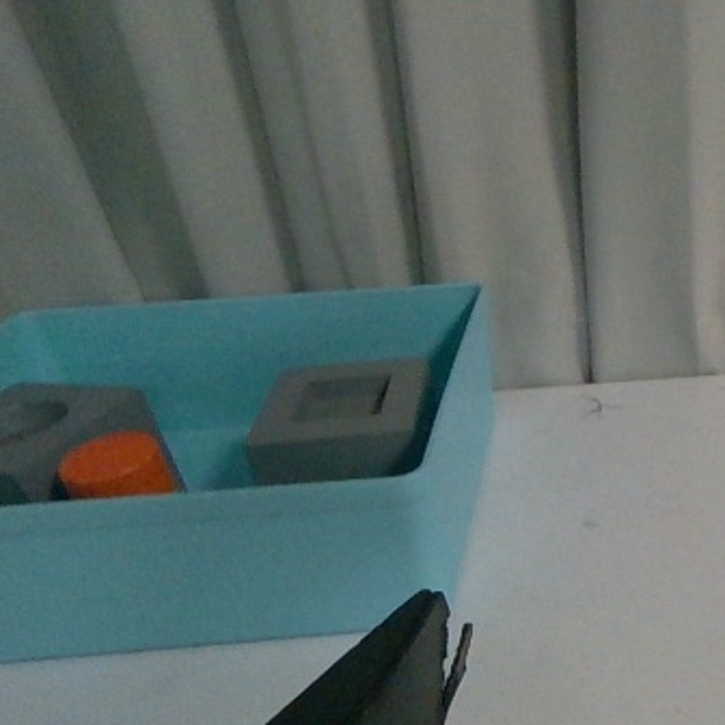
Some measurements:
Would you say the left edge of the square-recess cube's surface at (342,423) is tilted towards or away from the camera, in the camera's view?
away
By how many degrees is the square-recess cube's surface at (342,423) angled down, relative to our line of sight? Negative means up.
-58
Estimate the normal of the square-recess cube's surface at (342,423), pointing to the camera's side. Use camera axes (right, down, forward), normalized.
(-0.17, -0.87, -0.46)
